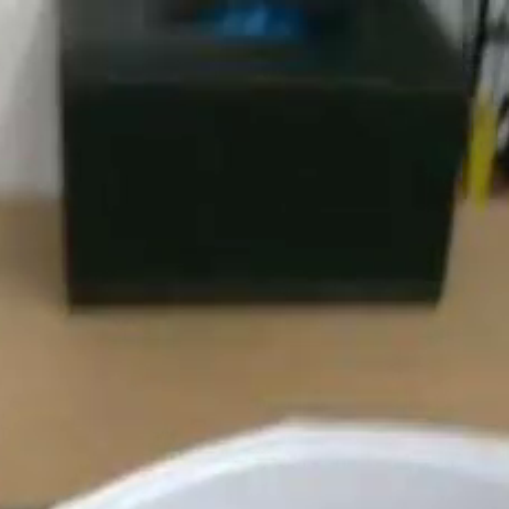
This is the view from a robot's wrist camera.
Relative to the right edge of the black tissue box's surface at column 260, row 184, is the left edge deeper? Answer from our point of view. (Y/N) N
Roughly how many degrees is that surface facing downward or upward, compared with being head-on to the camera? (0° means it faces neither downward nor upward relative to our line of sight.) 22 deg down
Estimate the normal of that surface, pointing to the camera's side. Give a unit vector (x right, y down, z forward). x=0.14, y=0.42, z=-0.90
